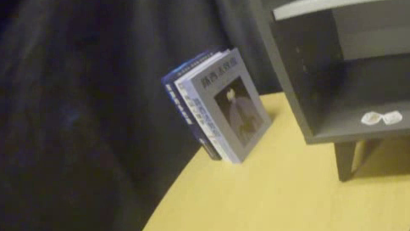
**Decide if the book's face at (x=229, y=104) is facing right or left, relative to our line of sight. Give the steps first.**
Normal (right, down, forward): (0.64, 0.03, -0.77)
Result: Right

